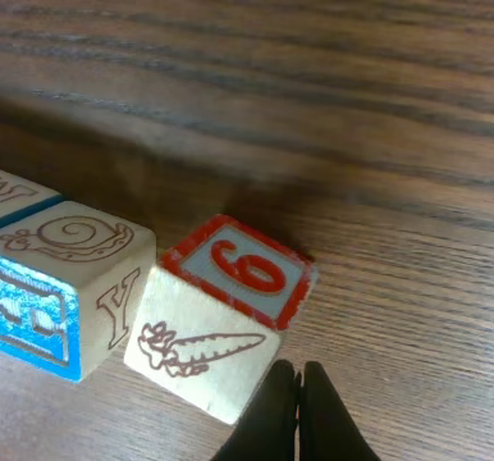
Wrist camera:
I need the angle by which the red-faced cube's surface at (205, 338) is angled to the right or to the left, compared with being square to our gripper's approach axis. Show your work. Normal (right, down, forward): (-0.36, 0.26, -0.90)
Fingers: (0.11, -0.42, 0.90)
Result: 14° left
